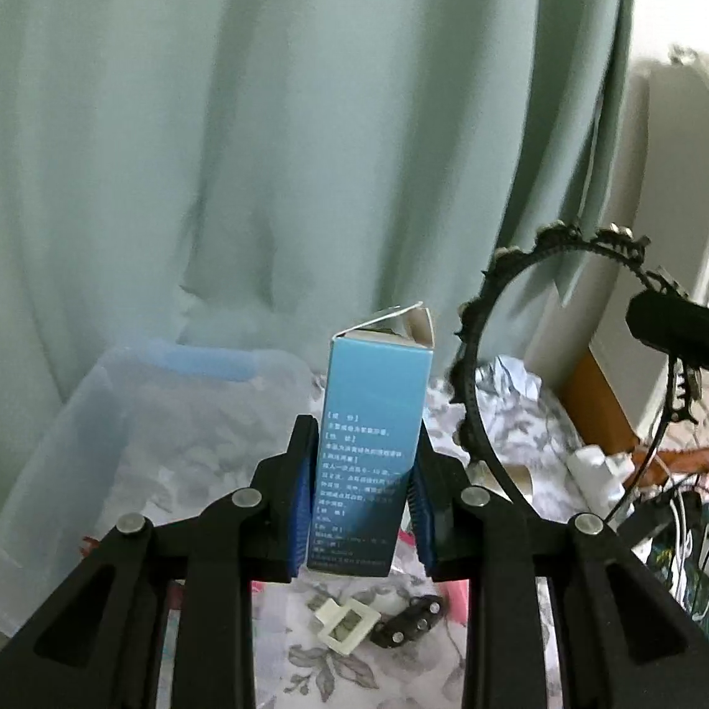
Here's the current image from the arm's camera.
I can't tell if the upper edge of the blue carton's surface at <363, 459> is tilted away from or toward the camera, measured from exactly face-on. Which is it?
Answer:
toward
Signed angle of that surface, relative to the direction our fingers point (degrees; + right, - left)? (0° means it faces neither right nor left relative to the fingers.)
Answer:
-1
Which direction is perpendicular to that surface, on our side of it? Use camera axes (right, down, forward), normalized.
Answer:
x=-0.01, y=0.12, z=-0.99
